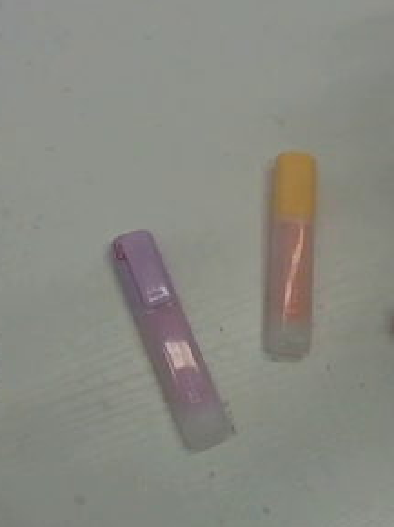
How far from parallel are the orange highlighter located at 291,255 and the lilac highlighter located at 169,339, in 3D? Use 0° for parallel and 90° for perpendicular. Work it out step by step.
Ends: lower 286,356; upper 296,153
Axis, upper to lower (right, down, forward): (-0.08, 0.95, -0.30)
Other ends: upper 128,234; lower 210,447
Other axis, lower to upper: (-0.37, -0.91, 0.21)
Result: 27 degrees.

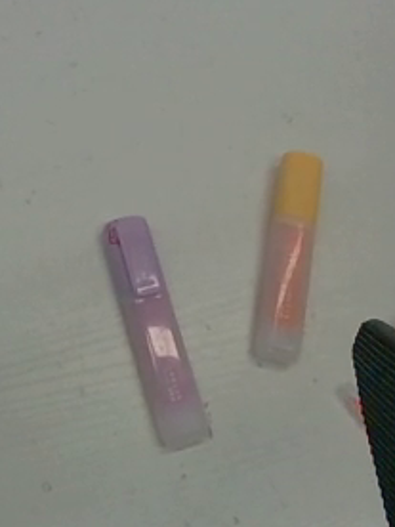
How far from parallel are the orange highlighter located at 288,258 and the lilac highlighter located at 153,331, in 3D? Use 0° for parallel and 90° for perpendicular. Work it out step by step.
Ends: lower 274,364; upper 303,152
Axis, upper to lower (right, down, forward): (-0.17, 0.93, -0.31)
Other ends: upper 121,218; lower 187,447
Other axis, lower to upper: (-0.29, -0.94, 0.19)
Result: 27 degrees.

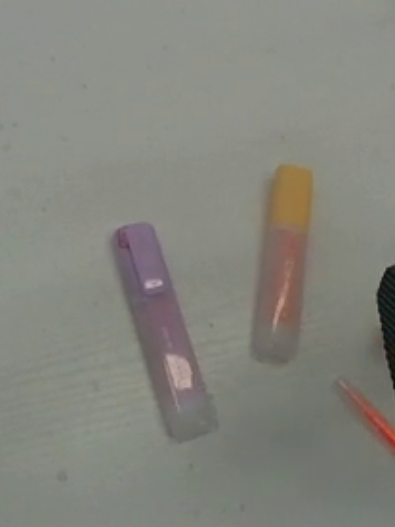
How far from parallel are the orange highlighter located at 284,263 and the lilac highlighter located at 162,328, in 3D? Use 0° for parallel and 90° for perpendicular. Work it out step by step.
Ends: upper 296,165; lower 272,362
Axis, lower to upper (right, down, forward): (0.16, -0.92, 0.36)
Other ends: upper 132,223; lower 193,438
Other axis, lower to upper: (-0.29, -0.93, 0.23)
Result: 27 degrees.

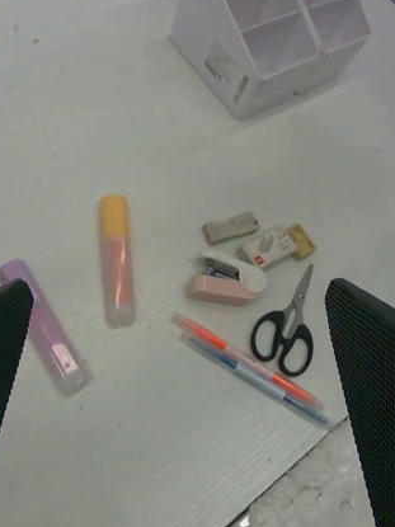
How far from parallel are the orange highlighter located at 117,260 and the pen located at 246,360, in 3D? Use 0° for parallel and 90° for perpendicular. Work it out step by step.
Ends: upper 113,195; lower 121,326
Axis, lower to upper (right, down, forward): (-0.12, -0.95, 0.30)
Other ends: right 323,407; left 173,316
Other axis, left to right: (0.86, 0.52, -0.02)
Result: 53 degrees.

